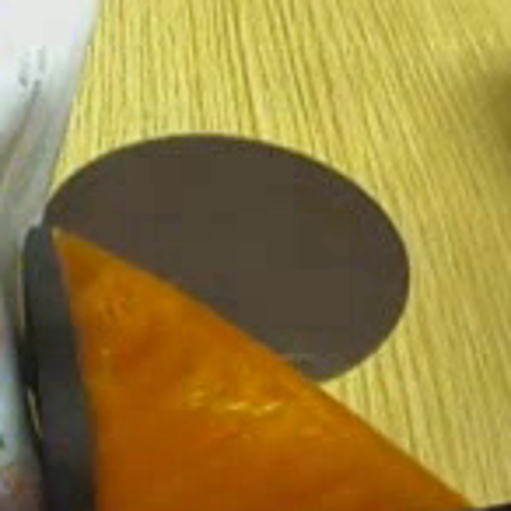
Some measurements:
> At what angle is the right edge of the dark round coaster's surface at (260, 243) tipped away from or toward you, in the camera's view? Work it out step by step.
Normal (right, down, forward): (0.31, -0.53, -0.79)
Result: Away from me by 22 deg.
